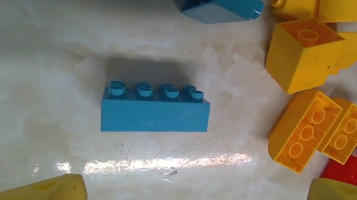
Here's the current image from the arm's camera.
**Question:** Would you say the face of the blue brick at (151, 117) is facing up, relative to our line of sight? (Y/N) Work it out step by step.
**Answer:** Normal (right, down, forward): x=0.22, y=0.24, z=-0.94
Result: N

